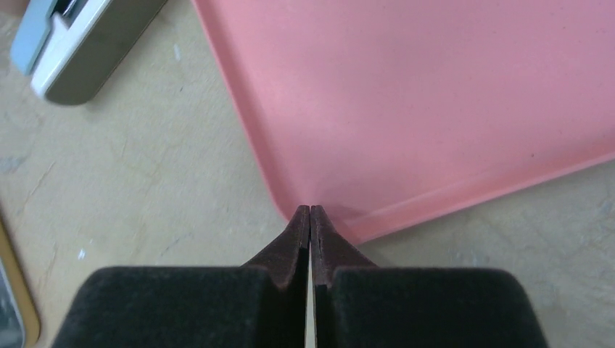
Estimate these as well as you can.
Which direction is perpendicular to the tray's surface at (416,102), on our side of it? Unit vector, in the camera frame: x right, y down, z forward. x=-0.30, y=0.09, z=-0.95
